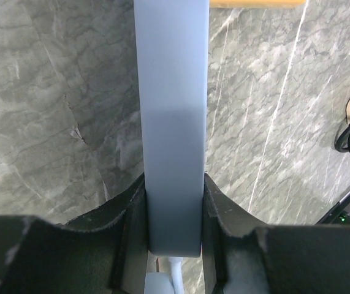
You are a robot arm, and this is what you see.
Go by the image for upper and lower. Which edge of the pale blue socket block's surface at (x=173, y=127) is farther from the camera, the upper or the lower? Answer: The lower edge.
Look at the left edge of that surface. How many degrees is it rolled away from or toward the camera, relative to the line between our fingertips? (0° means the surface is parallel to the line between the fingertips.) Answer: 1 deg toward the camera.
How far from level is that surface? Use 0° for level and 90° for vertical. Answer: 35 deg.
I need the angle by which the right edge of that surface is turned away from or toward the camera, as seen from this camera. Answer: 3 deg toward the camera.
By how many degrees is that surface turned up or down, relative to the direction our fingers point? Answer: 30 deg up.
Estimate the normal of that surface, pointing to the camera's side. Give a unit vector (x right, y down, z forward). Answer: (-0.04, 0.34, -0.94)
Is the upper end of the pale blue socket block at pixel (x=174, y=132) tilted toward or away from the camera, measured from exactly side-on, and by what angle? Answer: 21 deg toward the camera.
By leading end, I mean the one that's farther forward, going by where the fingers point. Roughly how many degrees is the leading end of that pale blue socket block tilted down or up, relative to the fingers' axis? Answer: 60 deg up.
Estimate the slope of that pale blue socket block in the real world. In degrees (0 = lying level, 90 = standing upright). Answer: 5 deg.
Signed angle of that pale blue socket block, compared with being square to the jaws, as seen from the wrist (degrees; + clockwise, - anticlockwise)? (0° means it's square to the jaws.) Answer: -1
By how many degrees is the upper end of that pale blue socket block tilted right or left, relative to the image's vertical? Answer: 2 deg left.
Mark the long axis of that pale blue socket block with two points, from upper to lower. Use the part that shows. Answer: (x=170, y=0) and (x=178, y=256)
